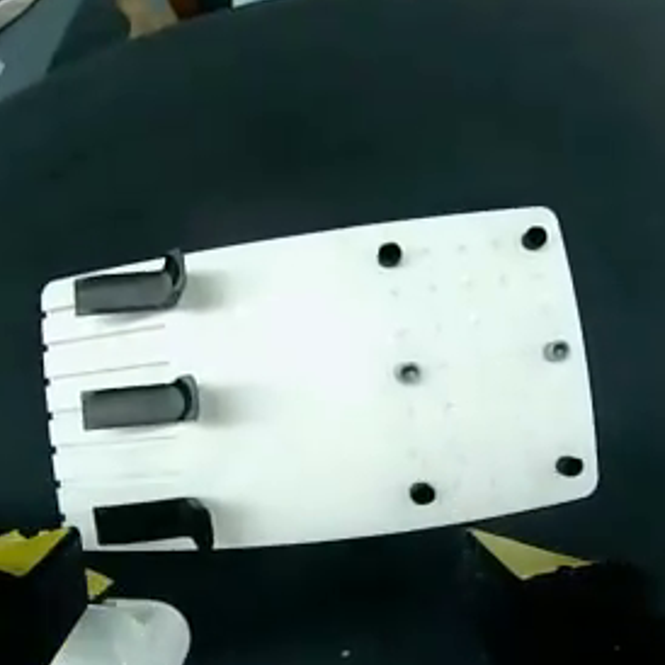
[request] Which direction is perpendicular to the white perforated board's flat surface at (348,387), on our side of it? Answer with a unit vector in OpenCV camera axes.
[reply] x=-0.04, y=-0.14, z=-0.99
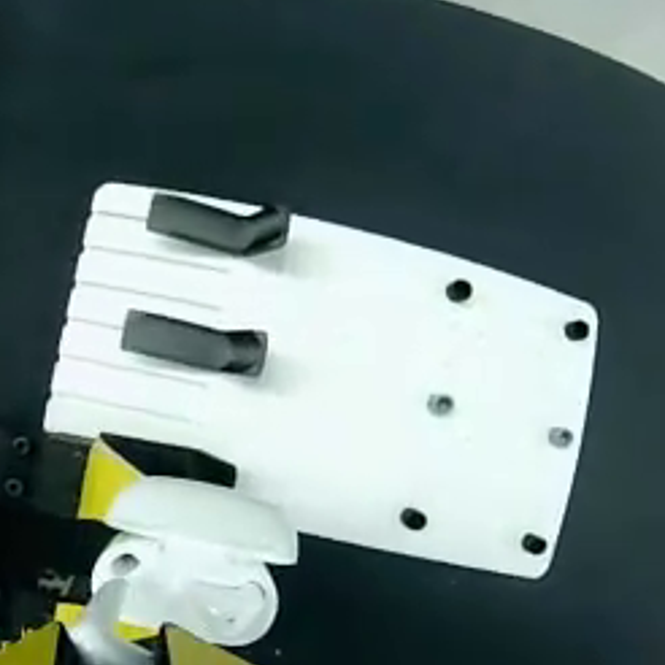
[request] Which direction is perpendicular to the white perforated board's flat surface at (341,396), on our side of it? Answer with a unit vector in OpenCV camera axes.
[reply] x=0.18, y=-0.12, z=-0.98
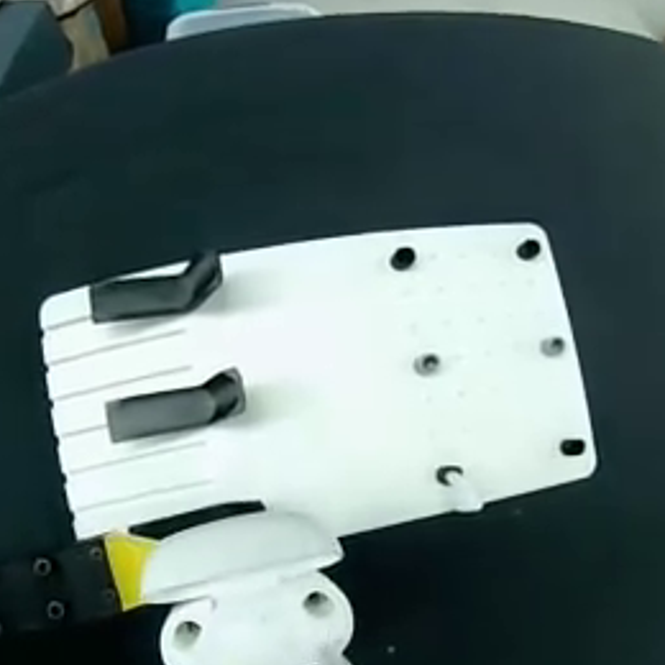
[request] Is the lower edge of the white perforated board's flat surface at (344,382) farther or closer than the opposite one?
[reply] Closer.
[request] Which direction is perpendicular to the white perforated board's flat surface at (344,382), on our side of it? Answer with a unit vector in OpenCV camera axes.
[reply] x=0.13, y=-0.23, z=-0.96
